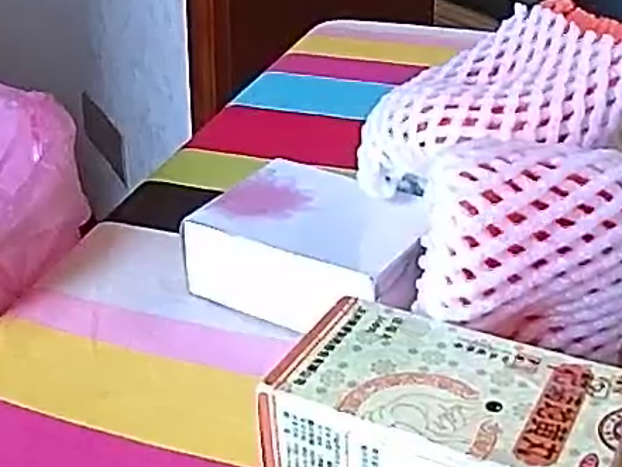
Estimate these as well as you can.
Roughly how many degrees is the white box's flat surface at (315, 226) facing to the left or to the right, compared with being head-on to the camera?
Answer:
3 degrees to the left
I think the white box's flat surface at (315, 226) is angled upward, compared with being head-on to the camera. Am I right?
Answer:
yes
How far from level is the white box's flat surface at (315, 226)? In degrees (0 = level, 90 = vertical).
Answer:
1 degree
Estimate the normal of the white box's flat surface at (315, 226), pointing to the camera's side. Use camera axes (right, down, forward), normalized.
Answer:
x=-0.03, y=-0.86, z=-0.50
